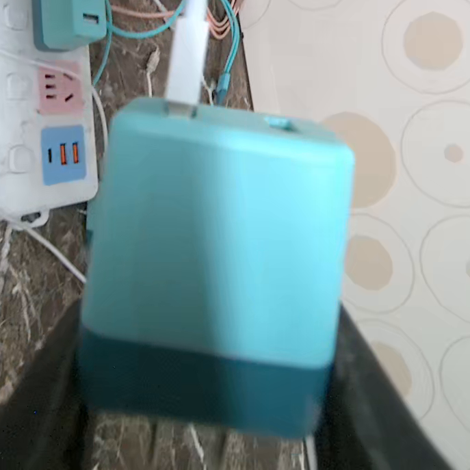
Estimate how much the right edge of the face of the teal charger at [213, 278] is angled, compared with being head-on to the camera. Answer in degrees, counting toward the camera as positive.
-1
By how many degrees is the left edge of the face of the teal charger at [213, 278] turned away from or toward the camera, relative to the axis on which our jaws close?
away by 1°
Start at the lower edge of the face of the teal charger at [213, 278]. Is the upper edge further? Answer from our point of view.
no
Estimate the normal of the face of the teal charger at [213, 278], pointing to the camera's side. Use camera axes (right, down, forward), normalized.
[0.06, 0.37, -0.93]
